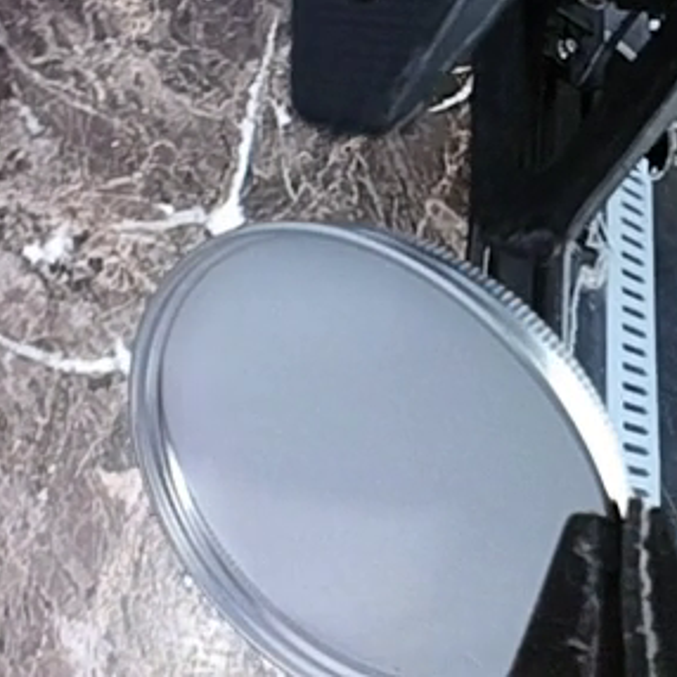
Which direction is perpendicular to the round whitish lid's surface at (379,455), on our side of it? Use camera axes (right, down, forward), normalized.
x=-0.40, y=0.24, z=-0.88
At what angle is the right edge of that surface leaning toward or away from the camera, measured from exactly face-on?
Toward the camera by 22°
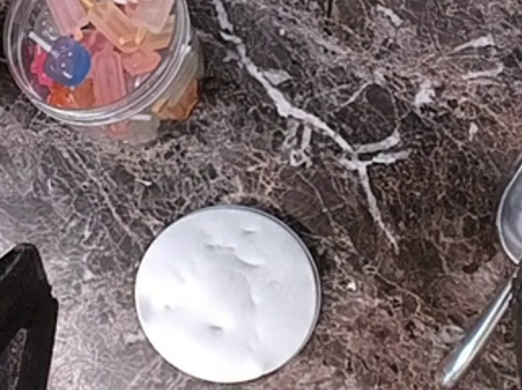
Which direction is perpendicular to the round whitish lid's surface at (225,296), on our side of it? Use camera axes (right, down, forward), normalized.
x=-0.08, y=-0.12, z=-0.99
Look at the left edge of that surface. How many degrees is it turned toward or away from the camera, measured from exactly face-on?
Away from the camera by 8°
